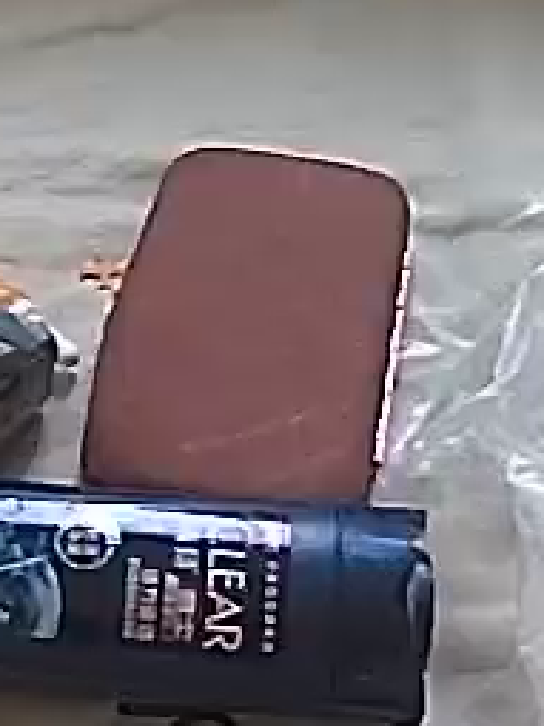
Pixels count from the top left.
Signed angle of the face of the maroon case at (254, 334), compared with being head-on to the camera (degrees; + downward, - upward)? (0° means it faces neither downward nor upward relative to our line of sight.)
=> -41
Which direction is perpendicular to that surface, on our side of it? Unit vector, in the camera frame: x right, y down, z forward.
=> (0.05, -0.65, -0.76)
